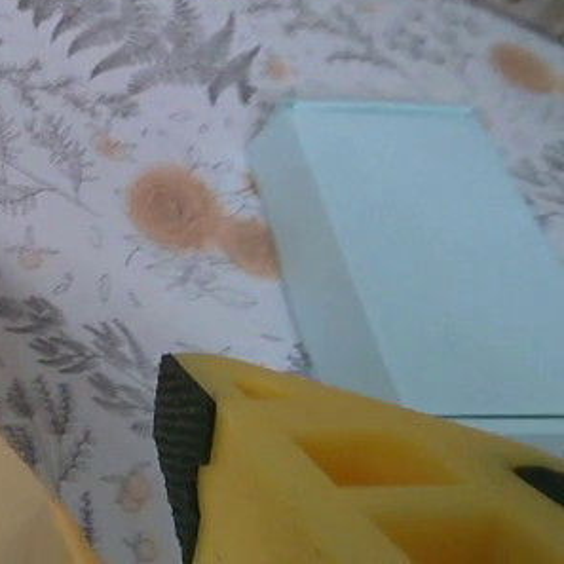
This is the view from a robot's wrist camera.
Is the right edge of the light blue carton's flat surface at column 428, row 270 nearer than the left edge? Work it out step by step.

Normal (right, down, forward): x=0.45, y=-0.42, z=-0.79
Result: no

